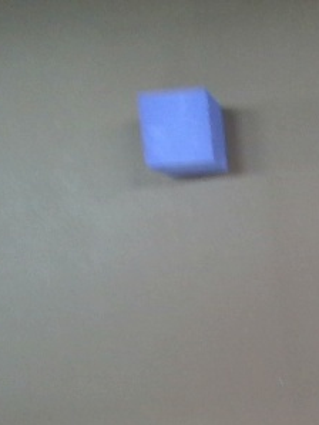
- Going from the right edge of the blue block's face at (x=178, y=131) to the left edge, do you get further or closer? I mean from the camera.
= Further.
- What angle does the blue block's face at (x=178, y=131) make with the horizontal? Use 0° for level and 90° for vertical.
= 4 deg.
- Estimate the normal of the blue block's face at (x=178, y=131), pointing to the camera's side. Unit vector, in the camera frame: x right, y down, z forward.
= [-0.26, -0.01, -0.97]
